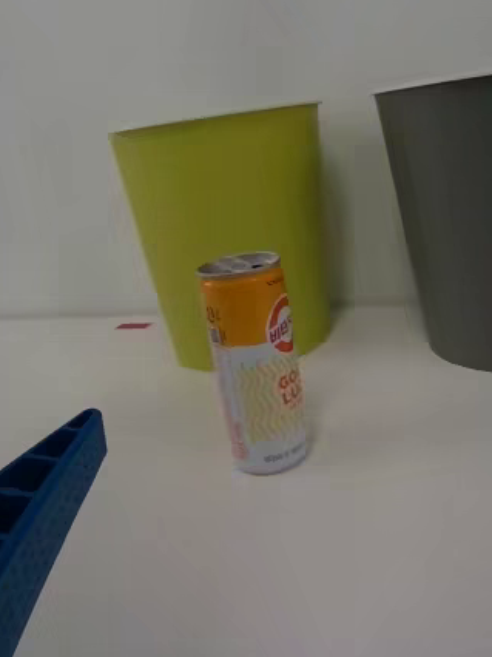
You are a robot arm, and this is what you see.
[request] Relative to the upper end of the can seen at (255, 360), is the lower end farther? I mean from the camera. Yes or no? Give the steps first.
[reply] Ends: lower (276, 472); upper (236, 254)
Axis, upper to lower (right, down, forward): [0.18, 0.93, 0.31]
Result: Yes
